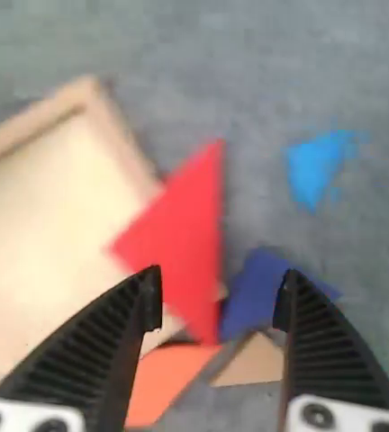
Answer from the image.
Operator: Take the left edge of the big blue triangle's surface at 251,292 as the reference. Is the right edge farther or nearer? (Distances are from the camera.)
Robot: farther
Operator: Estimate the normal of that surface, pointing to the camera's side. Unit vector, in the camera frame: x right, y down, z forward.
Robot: x=0.10, y=-0.02, z=-1.00
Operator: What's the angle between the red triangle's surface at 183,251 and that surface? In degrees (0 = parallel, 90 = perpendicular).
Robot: 3 deg
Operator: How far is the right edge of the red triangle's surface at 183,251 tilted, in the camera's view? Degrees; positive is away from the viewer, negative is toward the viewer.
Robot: 7
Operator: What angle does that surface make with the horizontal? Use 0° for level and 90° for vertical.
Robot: 2 deg
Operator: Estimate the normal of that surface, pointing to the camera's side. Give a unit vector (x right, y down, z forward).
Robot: x=0.14, y=-0.01, z=-0.99
